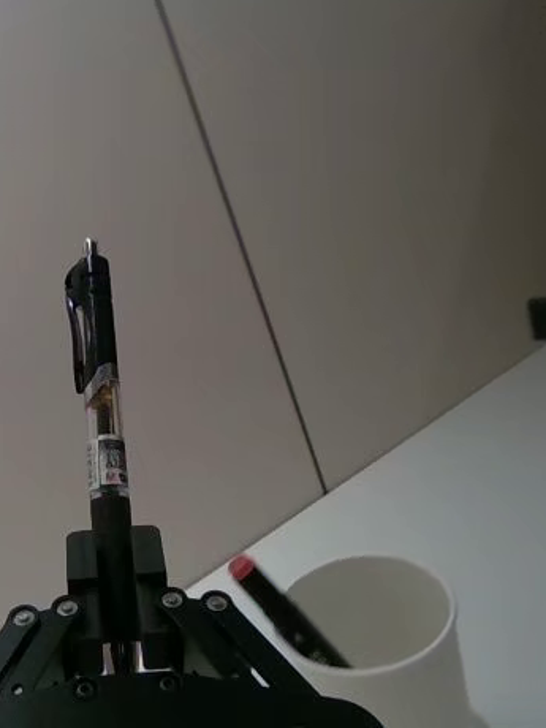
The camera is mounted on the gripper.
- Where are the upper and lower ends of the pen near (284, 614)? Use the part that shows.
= (233, 559) and (341, 674)
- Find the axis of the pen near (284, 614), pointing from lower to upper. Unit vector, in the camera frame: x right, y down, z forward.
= x=-0.66, y=-0.73, z=-0.19
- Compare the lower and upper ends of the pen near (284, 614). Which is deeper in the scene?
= lower
